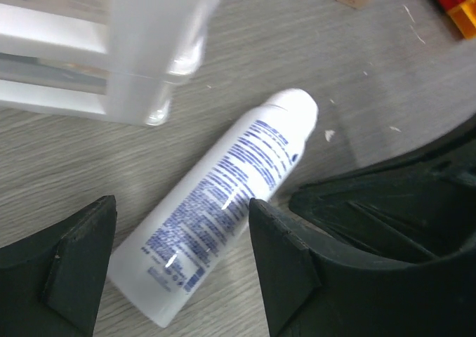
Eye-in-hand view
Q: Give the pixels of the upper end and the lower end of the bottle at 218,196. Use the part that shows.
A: 304,91 and 131,301
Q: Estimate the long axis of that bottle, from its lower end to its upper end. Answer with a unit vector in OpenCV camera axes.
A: x=0.58, y=-0.71, z=0.39
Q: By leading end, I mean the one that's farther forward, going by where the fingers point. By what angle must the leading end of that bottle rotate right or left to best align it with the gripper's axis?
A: Turn it 41 degrees left.
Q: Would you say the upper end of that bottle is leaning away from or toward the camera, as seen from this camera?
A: Away from the camera.
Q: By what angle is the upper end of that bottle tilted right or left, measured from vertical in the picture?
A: 40 degrees right.
